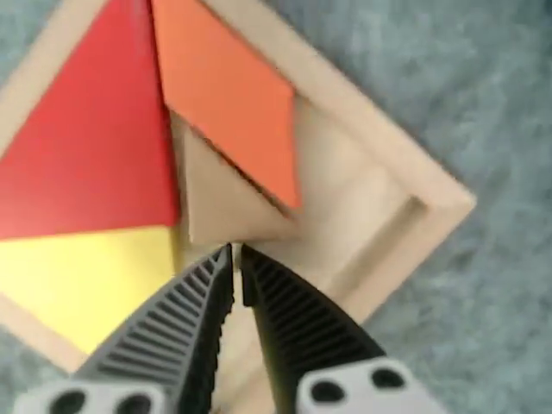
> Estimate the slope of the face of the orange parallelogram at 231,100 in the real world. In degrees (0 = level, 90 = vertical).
5 degrees
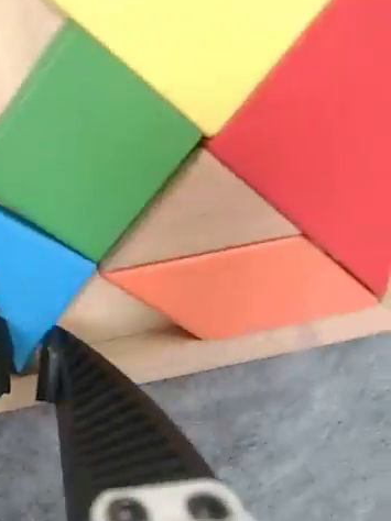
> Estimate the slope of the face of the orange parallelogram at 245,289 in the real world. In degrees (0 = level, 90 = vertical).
8 degrees
